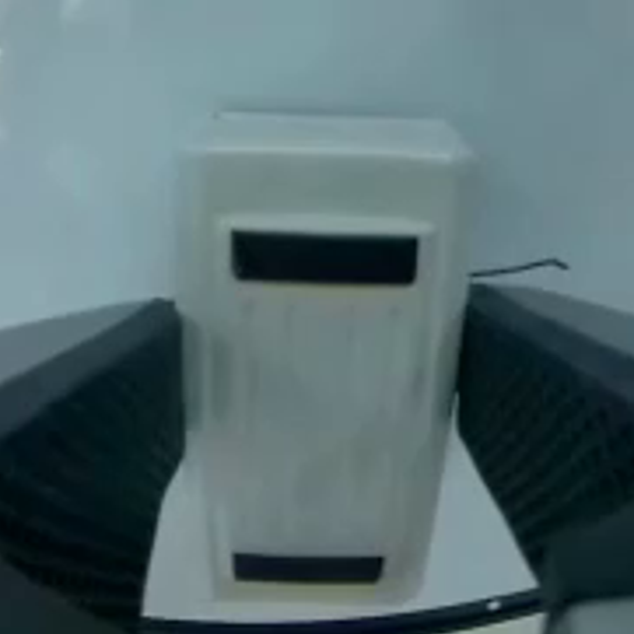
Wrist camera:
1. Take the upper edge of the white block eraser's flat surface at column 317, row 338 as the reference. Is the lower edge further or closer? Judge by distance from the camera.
further
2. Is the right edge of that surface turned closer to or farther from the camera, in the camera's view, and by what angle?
farther by 2°
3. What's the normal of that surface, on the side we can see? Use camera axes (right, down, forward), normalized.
x=0.04, y=0.47, z=-0.88
